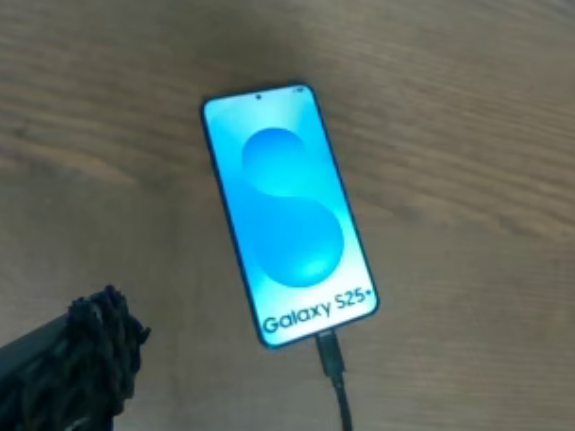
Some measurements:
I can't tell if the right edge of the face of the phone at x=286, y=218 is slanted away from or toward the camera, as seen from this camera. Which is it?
away from the camera

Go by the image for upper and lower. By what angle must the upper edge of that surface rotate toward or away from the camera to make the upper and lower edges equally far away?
turn it 13 degrees toward the camera

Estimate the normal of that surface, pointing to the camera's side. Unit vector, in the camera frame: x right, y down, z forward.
(0.17, -0.22, -0.96)

